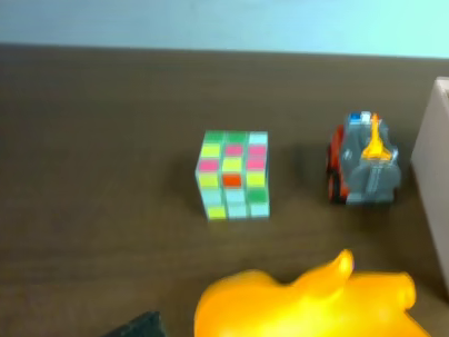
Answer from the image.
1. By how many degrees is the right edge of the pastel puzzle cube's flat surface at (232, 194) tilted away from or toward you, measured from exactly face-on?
toward me by 7 degrees
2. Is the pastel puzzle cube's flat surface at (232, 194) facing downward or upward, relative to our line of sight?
downward
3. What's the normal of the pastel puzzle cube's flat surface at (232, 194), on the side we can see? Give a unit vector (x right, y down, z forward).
x=-0.10, y=0.76, z=-0.64
